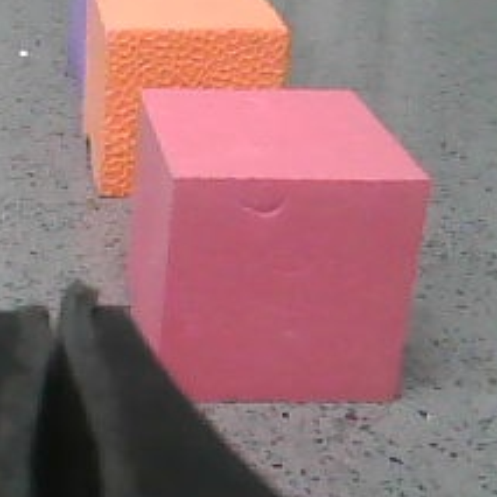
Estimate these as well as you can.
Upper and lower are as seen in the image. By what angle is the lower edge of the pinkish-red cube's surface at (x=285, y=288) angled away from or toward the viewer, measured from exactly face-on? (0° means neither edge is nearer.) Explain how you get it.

Normal (right, down, forward): [0.17, 0.47, -0.86]
Result: 31° away

